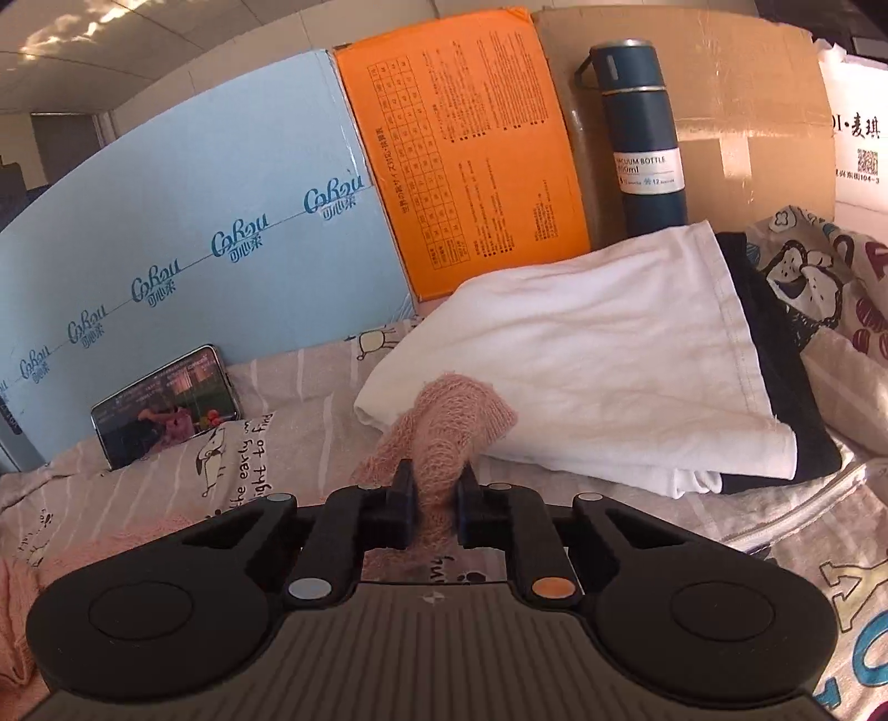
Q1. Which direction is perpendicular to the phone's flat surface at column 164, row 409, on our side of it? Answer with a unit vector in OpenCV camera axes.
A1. x=0.15, y=-0.11, z=-0.98

